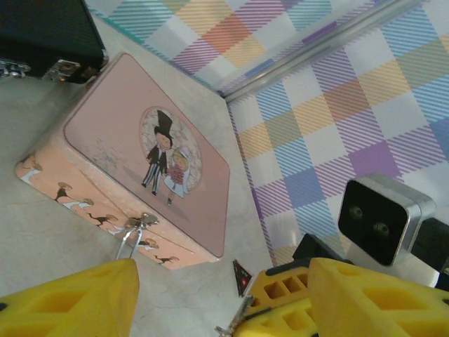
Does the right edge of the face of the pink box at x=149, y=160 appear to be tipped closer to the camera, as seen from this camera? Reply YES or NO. NO
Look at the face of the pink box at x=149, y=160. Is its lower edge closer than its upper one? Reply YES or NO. YES
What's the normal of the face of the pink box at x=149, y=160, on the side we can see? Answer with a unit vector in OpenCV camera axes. [0.83, -0.35, -0.44]
